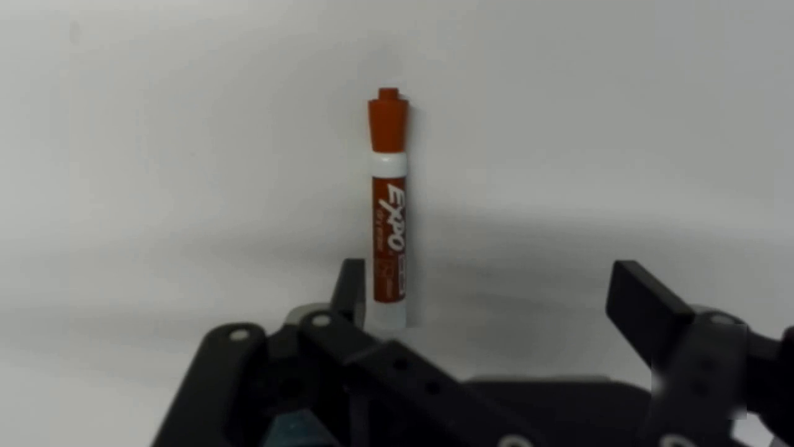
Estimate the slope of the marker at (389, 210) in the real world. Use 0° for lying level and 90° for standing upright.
5 deg.

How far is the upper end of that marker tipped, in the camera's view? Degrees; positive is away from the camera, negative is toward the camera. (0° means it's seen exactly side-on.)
-13

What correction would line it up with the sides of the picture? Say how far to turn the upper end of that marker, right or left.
0 deg.

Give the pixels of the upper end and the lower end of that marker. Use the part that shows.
(389, 88) and (389, 329)

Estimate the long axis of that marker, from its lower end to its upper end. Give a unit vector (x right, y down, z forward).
[0.00, -0.97, -0.23]

